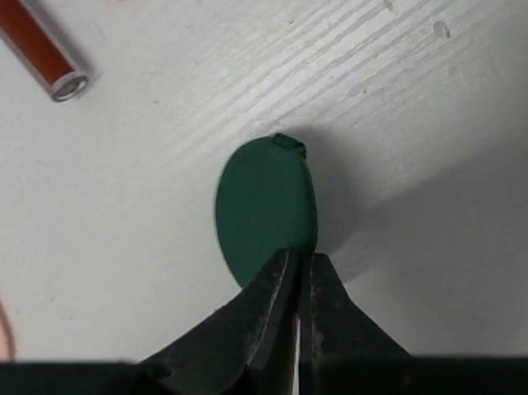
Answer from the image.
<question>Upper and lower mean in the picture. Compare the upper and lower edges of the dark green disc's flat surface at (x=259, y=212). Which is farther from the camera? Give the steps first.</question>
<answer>Normal (right, down, forward): [-0.72, 0.14, -0.69]
Result: The lower edge</answer>
